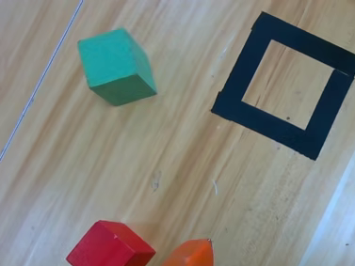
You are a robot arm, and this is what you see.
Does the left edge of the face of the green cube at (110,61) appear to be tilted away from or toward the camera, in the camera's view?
Away
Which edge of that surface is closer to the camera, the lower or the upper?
Lower
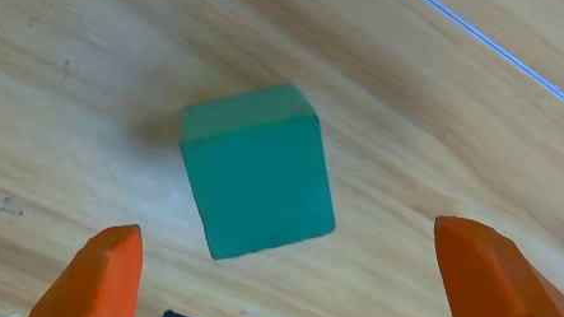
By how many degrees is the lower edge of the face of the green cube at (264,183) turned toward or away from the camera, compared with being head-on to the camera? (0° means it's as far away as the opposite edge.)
21 degrees away
